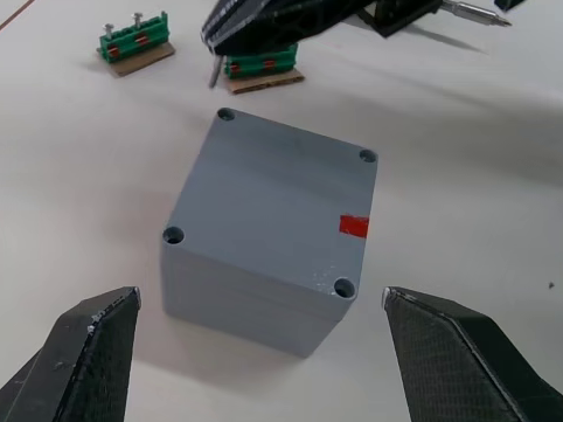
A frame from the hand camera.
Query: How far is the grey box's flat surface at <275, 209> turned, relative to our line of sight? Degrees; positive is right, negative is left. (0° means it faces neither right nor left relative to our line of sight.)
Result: 15
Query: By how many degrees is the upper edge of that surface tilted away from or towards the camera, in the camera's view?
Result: away from the camera by 38°
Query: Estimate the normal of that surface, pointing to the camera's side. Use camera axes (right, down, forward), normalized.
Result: x=0.22, y=-0.60, z=-0.77
